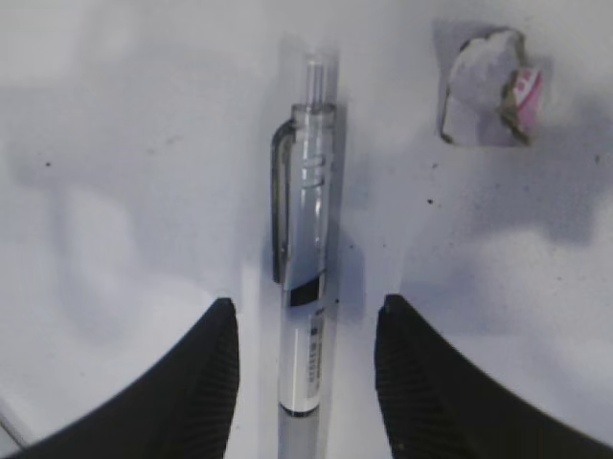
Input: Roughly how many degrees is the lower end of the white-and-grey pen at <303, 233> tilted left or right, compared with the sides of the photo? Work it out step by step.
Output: Ends: lower <299, 417>; upper <307, 57>
Result: 1° left
